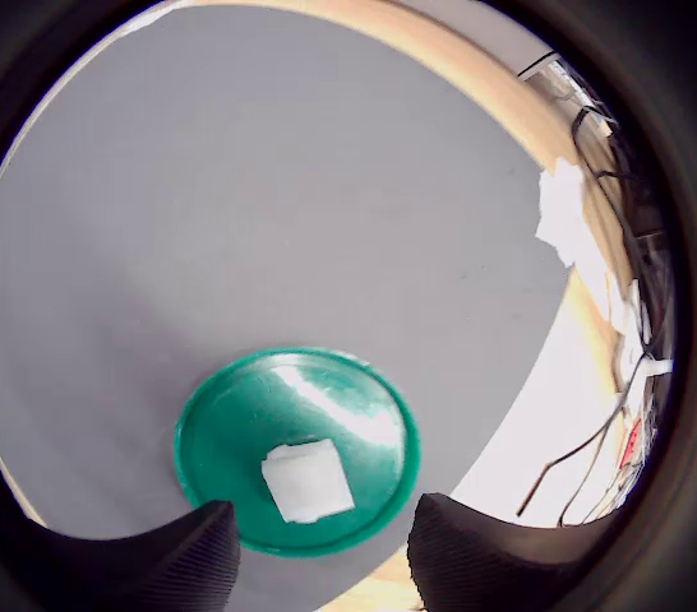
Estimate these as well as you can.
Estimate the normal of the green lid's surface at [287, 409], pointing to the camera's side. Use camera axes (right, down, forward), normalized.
x=0.21, y=-0.04, z=-0.98

